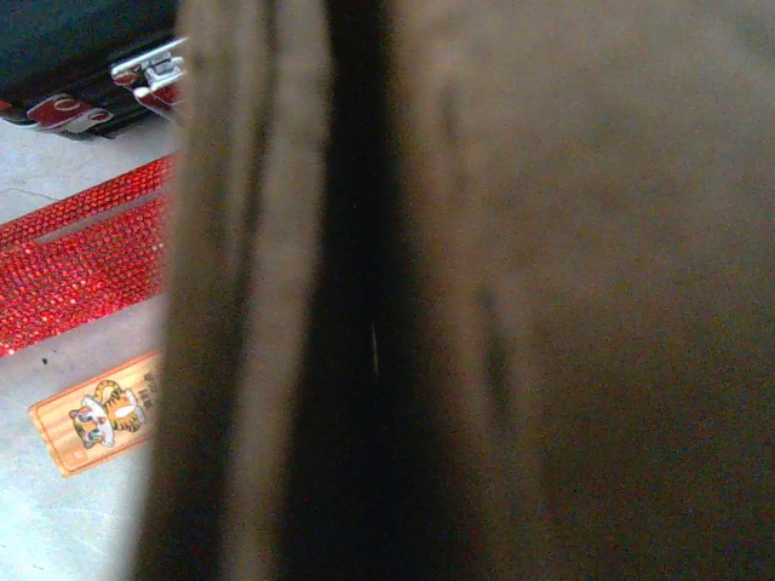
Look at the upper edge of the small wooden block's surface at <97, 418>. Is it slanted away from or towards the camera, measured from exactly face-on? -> Towards
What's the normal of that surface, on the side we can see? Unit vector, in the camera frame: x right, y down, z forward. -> x=-0.03, y=0.10, z=-0.99
